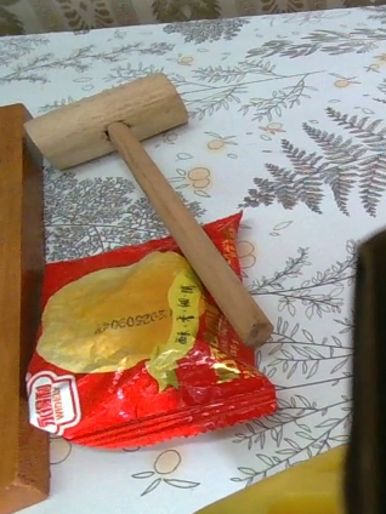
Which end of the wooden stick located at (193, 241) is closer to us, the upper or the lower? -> Lower.
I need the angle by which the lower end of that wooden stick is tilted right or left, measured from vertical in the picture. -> 34° right.
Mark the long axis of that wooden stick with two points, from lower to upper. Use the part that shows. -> (263, 343) and (113, 123)
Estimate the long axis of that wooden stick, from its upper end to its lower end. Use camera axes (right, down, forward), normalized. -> x=0.37, y=0.59, z=-0.72
